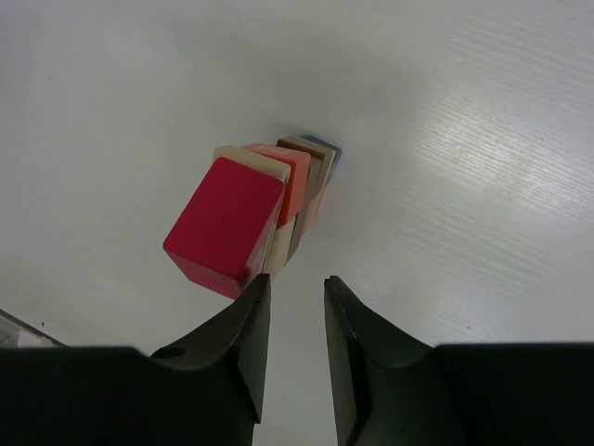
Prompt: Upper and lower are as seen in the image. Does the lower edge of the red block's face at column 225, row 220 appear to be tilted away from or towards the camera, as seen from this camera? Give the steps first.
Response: Normal (right, down, forward): (0.01, -0.39, -0.92)
Result: Towards.

